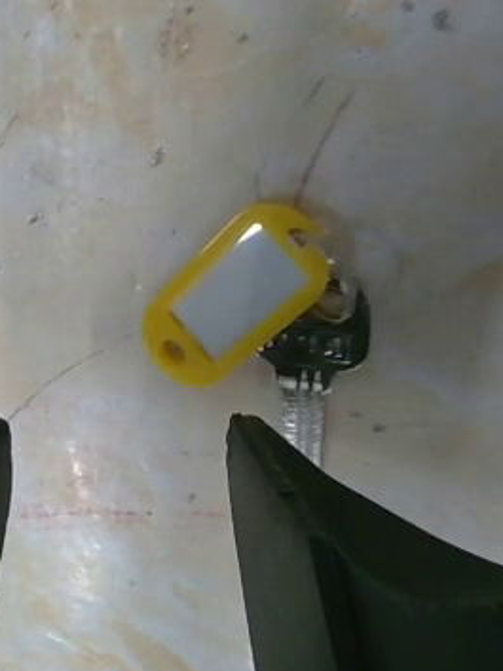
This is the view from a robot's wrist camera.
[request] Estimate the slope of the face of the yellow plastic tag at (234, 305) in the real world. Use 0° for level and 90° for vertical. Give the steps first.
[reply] Normal (right, down, forward): (-0.34, 0.39, -0.86)
Up: (-0.30, 0.45, -0.84)
Result: 4°
